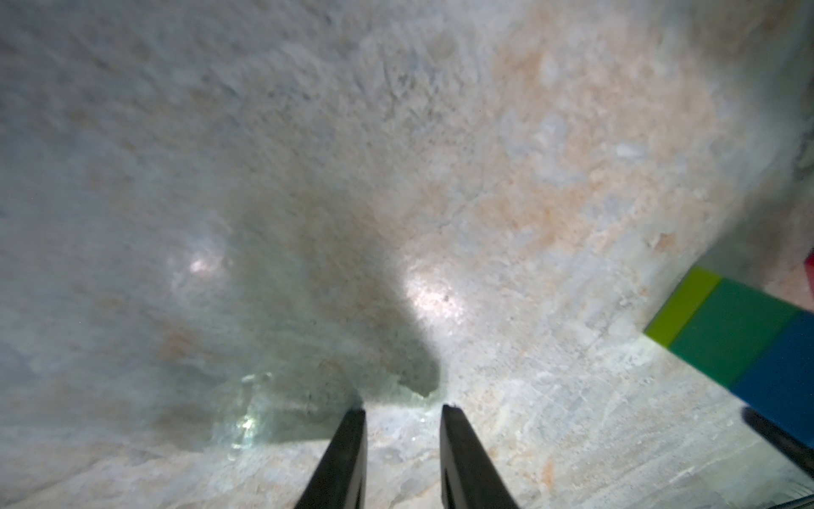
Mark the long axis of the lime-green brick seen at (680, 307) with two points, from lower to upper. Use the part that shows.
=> (655, 341) and (707, 271)
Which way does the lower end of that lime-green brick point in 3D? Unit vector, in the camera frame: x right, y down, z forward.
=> [-0.42, 0.88, 0.23]
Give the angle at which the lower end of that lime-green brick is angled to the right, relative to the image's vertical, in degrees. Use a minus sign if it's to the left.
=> -36
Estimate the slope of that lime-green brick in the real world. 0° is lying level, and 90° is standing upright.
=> 2 degrees
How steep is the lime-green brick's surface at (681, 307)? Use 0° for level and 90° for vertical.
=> 62 degrees
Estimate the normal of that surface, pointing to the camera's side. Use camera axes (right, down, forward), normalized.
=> [-0.63, -0.09, -0.77]
